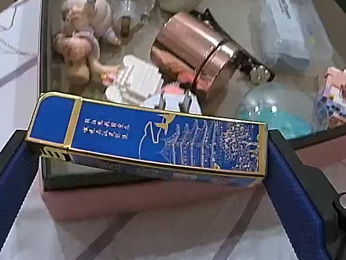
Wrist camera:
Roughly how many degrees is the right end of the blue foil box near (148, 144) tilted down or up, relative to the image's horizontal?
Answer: 9° down.
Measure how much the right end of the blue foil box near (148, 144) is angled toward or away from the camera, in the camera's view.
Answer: 1° away.
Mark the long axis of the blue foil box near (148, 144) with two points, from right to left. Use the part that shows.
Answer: (267, 159) and (30, 120)
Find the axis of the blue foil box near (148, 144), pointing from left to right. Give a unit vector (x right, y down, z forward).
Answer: (0.98, 0.16, 0.08)
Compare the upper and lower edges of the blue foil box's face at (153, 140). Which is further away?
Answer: Upper.
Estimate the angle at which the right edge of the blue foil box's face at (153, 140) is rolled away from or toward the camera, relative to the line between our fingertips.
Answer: 3° away.
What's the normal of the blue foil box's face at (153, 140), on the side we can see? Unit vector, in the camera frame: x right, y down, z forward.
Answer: (0.14, -0.41, -0.90)
